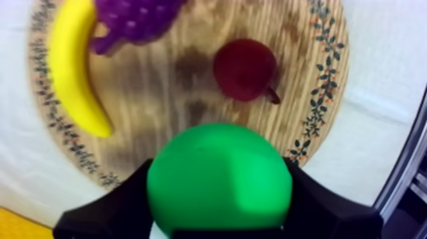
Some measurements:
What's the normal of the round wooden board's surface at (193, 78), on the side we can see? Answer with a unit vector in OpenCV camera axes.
x=-0.04, y=0.30, z=-0.95
